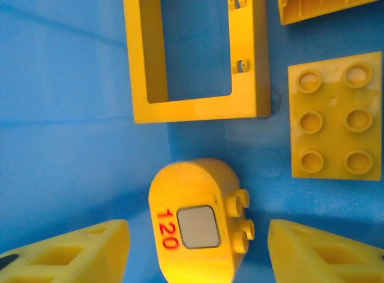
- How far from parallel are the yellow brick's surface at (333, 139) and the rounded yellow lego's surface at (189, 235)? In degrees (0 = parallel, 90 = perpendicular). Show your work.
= Normal (right, down, forward): x=-0.49, y=0.12, z=-0.87
Other normal: x=-0.43, y=0.09, z=-0.90
Result: 4°
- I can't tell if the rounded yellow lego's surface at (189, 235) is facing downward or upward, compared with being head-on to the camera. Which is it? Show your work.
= Normal (right, down, forward): x=-0.43, y=0.09, z=-0.90
Result: down
